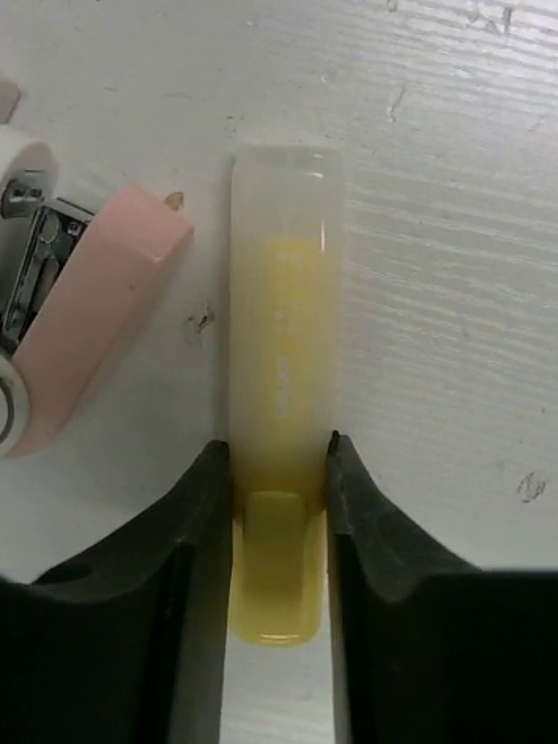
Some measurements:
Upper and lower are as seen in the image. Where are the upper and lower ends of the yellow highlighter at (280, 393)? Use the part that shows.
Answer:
(282, 147) and (279, 645)
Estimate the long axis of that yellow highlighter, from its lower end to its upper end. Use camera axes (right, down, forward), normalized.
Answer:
(0.01, -0.99, -0.16)
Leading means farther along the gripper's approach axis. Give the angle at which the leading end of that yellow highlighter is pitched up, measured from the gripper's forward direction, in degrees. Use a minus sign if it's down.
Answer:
49
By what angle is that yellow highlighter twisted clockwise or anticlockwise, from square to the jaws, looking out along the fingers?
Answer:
clockwise by 2°
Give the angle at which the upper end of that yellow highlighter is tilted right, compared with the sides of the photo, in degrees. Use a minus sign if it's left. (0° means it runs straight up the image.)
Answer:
0
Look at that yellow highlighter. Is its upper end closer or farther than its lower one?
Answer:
closer
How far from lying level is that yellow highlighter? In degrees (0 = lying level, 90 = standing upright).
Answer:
6°
